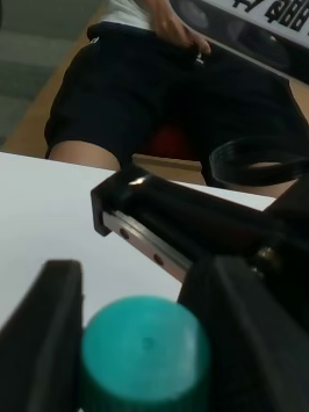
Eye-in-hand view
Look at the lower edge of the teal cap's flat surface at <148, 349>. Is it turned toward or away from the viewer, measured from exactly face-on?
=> toward the viewer
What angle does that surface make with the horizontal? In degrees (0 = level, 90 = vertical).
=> 2°
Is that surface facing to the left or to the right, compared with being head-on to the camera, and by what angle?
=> to the right by 6°
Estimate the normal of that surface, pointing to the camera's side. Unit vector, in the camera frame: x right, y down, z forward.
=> x=0.08, y=-0.76, z=-0.64
